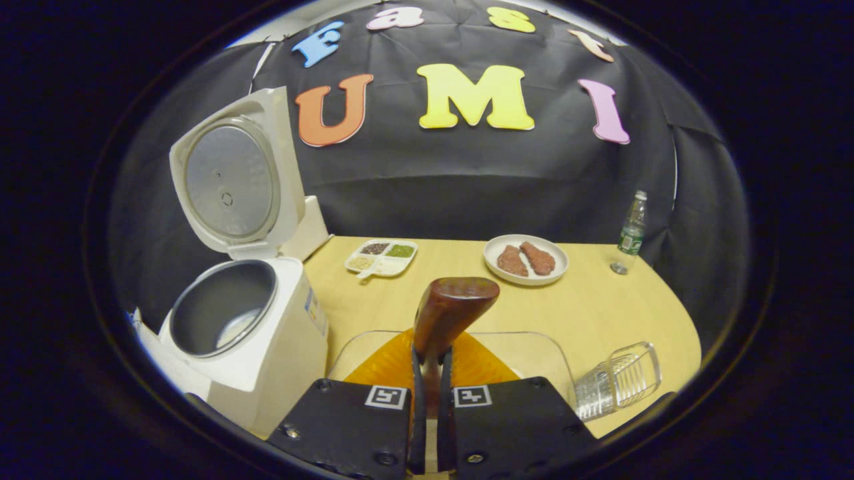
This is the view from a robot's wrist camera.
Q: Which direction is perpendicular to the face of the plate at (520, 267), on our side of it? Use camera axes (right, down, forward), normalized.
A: [-0.11, -0.87, -0.49]
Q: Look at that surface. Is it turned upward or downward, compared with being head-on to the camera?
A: up
